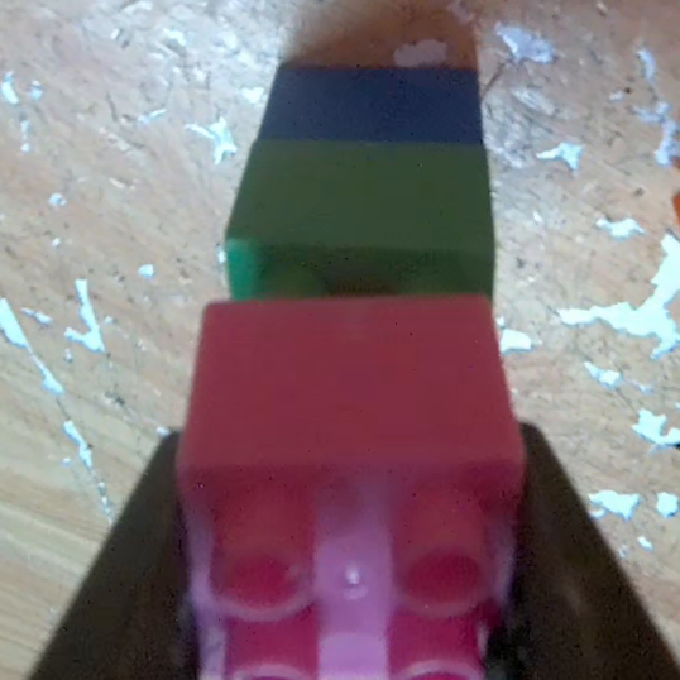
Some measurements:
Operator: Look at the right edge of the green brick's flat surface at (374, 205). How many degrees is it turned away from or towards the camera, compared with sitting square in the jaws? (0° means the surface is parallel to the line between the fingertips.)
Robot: 1 deg towards the camera.
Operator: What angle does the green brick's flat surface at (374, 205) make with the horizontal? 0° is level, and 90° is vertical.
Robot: 87 deg.
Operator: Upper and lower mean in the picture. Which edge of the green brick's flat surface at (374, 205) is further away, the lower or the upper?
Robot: The upper edge.
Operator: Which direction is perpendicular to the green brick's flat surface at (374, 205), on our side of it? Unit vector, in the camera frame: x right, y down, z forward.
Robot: [-0.01, -0.66, -0.75]
